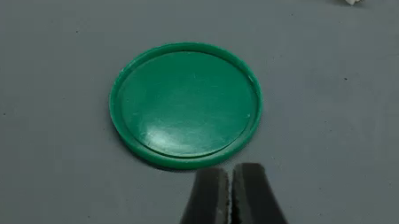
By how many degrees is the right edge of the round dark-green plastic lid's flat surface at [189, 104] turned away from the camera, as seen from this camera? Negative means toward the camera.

-2

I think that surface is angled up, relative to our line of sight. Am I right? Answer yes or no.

Yes

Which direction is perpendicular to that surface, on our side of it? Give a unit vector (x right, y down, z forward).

(-0.01, -0.61, -0.79)

